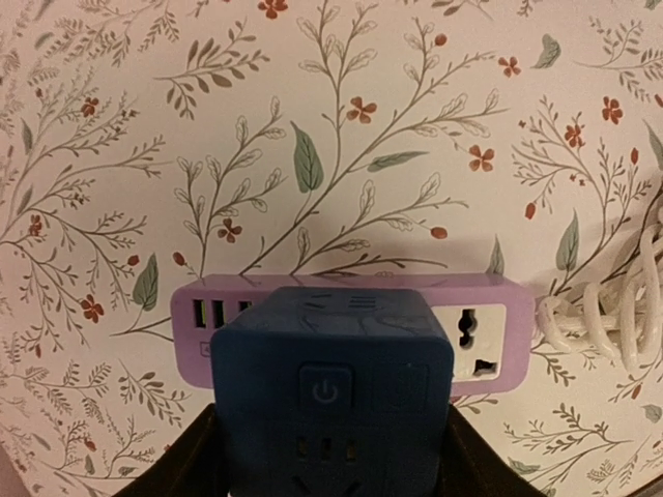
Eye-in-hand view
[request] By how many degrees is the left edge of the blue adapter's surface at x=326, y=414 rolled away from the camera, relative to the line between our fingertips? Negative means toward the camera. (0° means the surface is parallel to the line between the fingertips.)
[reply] 6
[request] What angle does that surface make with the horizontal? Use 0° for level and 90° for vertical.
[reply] 4°.
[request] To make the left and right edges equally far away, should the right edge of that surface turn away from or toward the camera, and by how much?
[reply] Turn it away from the camera by 7°.
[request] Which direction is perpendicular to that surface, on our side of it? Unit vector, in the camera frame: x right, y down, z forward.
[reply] (-0.09, 0.02, -1.00)
